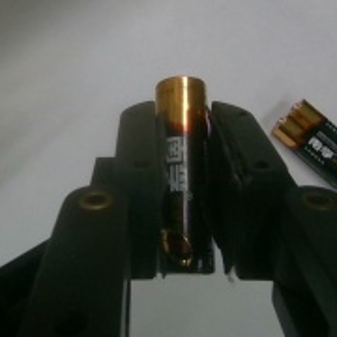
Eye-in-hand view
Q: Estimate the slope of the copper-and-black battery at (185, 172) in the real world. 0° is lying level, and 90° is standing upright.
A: 4°
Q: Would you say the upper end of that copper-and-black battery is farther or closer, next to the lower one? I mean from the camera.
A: farther
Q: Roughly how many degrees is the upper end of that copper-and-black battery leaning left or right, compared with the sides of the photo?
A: 0°
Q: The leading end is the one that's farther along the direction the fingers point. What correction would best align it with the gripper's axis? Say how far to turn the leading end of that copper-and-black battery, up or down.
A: turn it down by 42°
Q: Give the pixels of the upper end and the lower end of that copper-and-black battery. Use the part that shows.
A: (184, 77) and (186, 274)
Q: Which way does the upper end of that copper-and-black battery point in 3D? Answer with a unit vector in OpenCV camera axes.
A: x=0.02, y=-0.93, z=0.36
